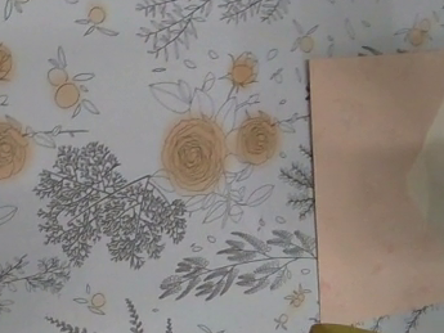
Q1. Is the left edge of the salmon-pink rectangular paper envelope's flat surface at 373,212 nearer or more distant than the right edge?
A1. nearer

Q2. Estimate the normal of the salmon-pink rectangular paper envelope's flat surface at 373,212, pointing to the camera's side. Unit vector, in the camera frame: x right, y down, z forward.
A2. x=0.63, y=0.05, z=-0.78

